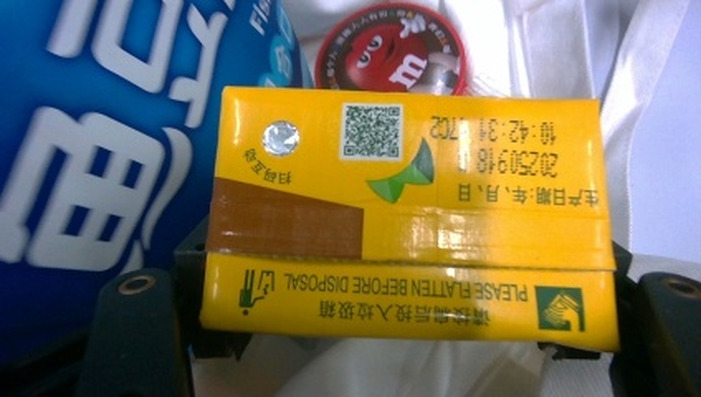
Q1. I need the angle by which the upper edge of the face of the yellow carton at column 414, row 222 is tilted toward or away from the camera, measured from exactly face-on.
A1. 7° away from the camera

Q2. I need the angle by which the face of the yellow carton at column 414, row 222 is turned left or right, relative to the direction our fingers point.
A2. 2° left

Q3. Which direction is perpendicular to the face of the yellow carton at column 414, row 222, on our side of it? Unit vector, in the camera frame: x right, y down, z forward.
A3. (-0.04, -0.19, -0.98)

